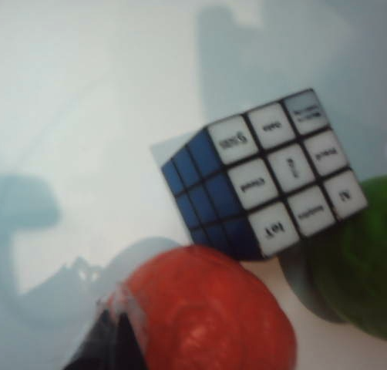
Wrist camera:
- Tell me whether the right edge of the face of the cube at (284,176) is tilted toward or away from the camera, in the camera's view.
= Away from the camera
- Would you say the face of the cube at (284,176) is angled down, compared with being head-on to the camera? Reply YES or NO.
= NO
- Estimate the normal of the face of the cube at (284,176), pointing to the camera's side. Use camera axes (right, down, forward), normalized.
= x=0.38, y=-0.20, z=-0.90
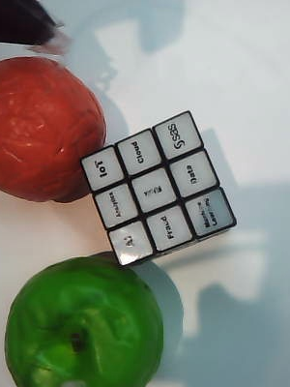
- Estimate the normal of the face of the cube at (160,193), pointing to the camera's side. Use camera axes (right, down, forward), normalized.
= x=-0.12, y=-0.10, z=-0.99
